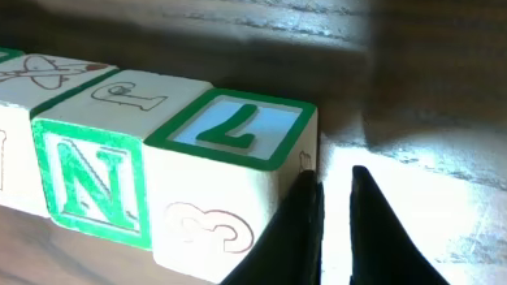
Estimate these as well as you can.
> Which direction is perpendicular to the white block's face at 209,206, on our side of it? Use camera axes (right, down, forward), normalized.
(-0.35, 0.44, -0.83)
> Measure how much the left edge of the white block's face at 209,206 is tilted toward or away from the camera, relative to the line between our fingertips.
Away by 11 deg
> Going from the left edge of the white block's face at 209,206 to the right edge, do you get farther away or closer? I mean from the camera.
Closer
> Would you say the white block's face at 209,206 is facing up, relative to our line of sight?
No
